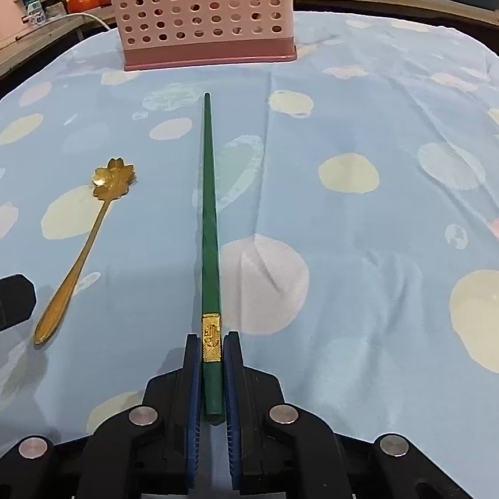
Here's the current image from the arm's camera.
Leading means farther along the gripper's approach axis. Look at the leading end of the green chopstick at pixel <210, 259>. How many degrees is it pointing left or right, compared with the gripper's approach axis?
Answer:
left by 2 deg
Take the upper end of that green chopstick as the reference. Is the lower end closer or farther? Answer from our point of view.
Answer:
closer
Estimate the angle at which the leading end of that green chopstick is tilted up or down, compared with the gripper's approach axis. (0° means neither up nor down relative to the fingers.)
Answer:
up by 33 deg
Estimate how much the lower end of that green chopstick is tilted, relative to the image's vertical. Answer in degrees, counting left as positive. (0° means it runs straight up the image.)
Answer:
-1
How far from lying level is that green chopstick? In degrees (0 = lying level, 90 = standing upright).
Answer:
2 deg
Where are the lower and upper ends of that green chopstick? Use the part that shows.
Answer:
<214, 425> and <206, 92>
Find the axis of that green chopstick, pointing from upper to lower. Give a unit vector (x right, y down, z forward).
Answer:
(0.09, 0.73, -0.68)
